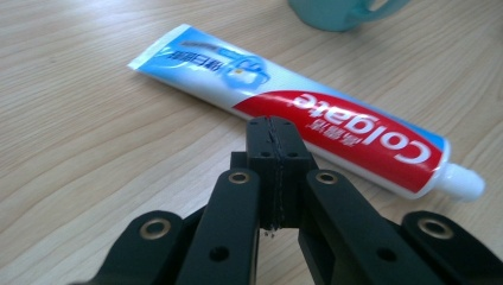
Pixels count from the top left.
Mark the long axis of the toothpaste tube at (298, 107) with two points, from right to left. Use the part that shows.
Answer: (480, 193) and (140, 33)
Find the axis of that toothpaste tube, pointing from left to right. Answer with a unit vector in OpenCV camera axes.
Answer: x=0.85, y=0.46, z=-0.27
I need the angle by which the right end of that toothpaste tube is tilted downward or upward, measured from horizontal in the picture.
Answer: Downward by 25°.
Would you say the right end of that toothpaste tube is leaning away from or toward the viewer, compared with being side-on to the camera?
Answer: Toward the viewer.
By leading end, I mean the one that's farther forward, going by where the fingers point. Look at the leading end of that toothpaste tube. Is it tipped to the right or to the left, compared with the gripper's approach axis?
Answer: To the left.
